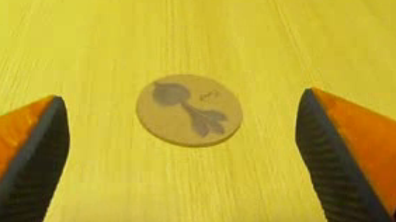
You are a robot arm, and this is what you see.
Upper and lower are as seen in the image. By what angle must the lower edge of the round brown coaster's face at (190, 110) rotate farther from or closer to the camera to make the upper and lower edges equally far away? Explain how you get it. Normal (right, down, forward): x=0.13, y=-0.65, z=-0.75
Result: turn it 41° farther from the camera
